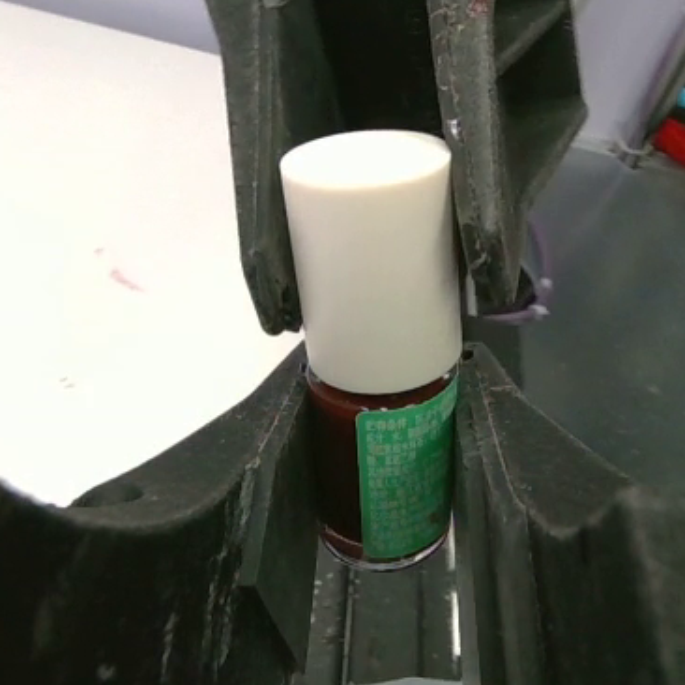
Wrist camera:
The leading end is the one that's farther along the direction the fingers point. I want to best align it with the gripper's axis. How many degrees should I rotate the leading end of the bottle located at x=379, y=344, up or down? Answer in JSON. {"turn": "down", "degrees": 61}
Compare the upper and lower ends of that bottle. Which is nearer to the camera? the upper end
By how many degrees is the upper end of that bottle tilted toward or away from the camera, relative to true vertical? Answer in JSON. {"direction": "away", "degrees": 20}
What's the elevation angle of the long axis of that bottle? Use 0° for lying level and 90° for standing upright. 63°
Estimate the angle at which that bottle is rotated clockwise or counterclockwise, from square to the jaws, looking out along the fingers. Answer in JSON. {"direction": "clockwise", "degrees": 2}
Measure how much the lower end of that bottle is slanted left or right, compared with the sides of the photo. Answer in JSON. {"direction": "none", "degrees": 0}
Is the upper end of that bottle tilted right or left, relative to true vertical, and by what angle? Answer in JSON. {"direction": "left", "degrees": 20}
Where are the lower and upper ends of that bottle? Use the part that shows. x=378, y=568 and x=380, y=131
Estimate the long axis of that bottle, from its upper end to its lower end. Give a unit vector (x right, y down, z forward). (0.02, 0.89, 0.45)
